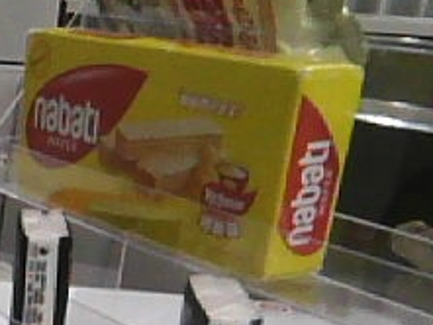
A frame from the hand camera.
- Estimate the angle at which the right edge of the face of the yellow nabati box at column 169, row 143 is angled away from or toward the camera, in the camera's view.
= Toward by 48 degrees.
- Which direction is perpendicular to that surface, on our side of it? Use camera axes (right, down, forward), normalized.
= (-0.71, 0.04, -0.70)
